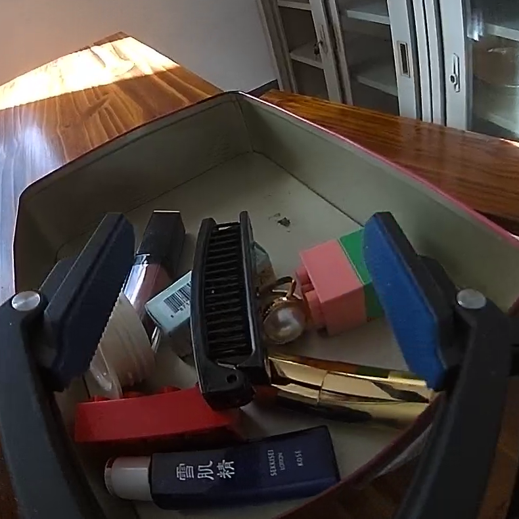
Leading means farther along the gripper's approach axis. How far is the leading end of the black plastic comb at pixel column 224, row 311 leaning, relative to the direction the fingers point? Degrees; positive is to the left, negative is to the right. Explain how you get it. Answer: Ends: upper column 217, row 213; lower column 234, row 408
Axis, lower to upper (right, down, forward): x=-0.13, y=-0.68, z=0.72
Fingers: x=-0.03, y=-0.58, z=0.82
Result: 6
